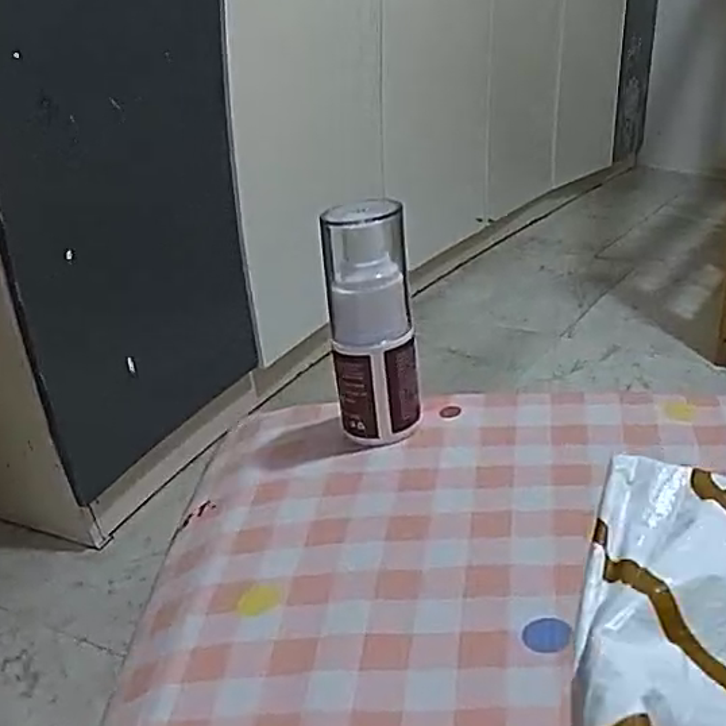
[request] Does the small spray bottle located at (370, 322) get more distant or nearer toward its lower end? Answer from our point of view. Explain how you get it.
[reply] Ends: lower (383, 443); upper (361, 202)
Axis, upper to lower (right, down, forward): x=0.13, y=0.96, z=0.25
Result: More distant.
